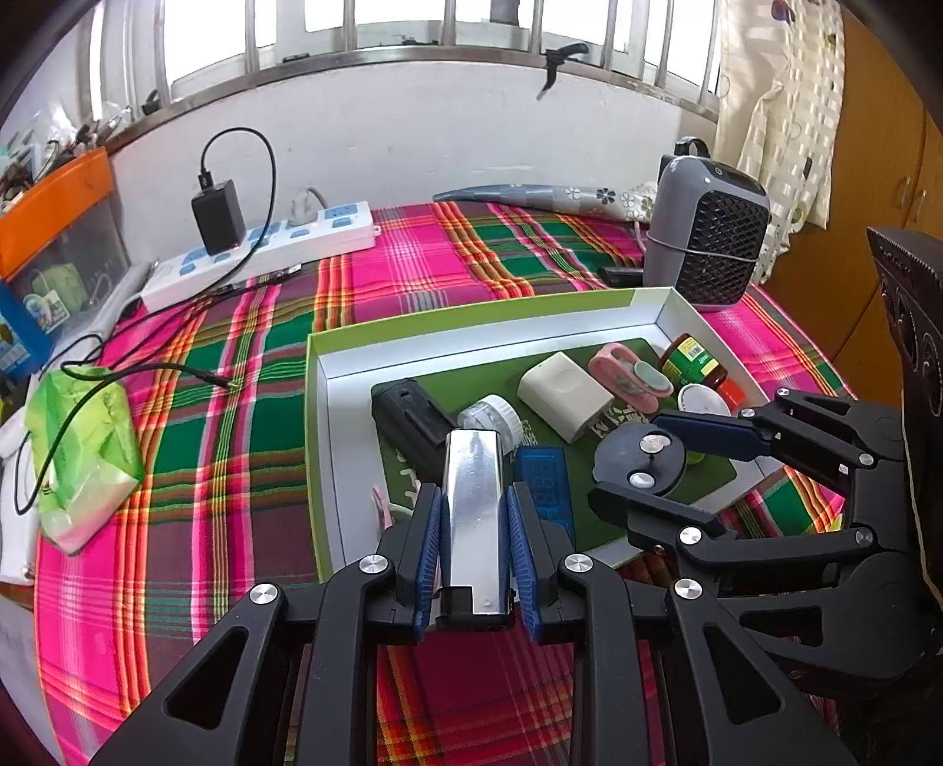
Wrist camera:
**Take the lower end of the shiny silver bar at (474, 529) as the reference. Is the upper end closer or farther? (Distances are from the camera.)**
Farther

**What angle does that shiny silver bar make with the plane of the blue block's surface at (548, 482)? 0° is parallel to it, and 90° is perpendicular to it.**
11 degrees

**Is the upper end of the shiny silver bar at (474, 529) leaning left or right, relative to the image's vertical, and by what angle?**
1 degree left

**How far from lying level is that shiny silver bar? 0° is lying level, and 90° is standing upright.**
9 degrees

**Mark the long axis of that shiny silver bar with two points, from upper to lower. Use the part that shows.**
(472, 429) and (475, 629)

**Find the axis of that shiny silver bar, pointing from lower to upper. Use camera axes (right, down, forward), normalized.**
(-0.01, -0.62, 0.78)

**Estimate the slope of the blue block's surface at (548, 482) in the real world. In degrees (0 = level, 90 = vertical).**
3 degrees

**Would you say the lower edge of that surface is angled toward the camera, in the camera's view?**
Yep

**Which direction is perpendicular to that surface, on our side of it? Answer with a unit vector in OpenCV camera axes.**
(0.07, -0.65, -0.76)

